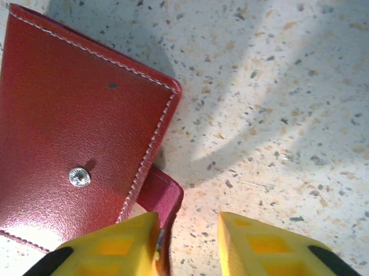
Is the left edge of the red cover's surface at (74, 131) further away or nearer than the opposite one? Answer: further away
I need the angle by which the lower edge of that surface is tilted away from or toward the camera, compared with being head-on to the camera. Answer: 13 deg away
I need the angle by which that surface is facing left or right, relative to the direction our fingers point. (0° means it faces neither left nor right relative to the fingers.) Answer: 4 deg left
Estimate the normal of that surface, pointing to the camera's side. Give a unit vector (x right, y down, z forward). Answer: [-0.09, 0.22, -0.97]
